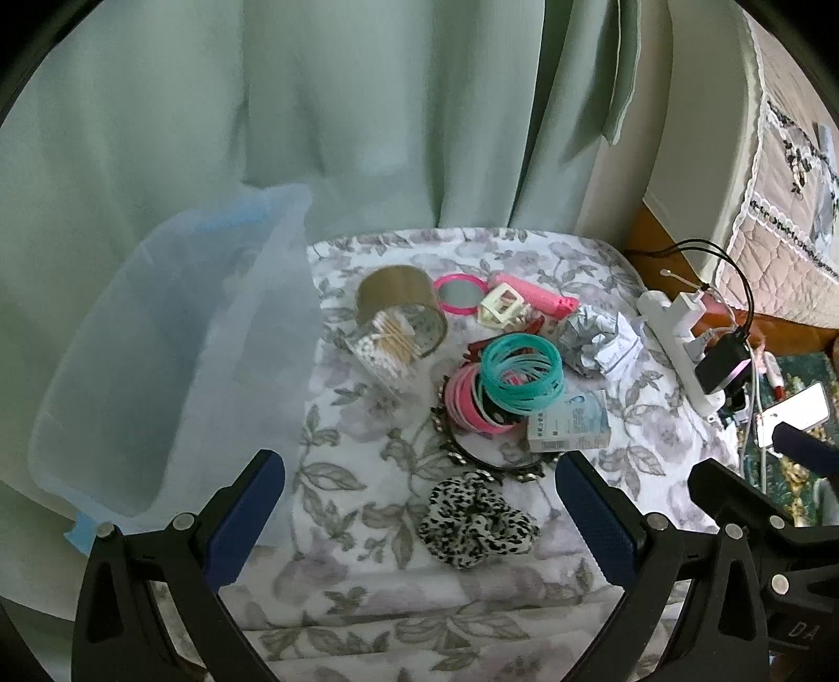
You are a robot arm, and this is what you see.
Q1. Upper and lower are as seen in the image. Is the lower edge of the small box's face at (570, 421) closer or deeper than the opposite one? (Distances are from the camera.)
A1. closer

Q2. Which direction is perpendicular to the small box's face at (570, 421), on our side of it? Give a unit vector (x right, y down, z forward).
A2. [-0.37, -0.71, -0.60]

